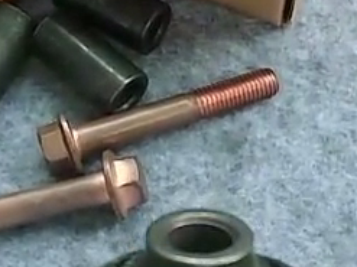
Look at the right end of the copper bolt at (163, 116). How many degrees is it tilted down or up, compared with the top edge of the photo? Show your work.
Ends: right (278, 79); left (42, 154)
Result: 18 degrees up
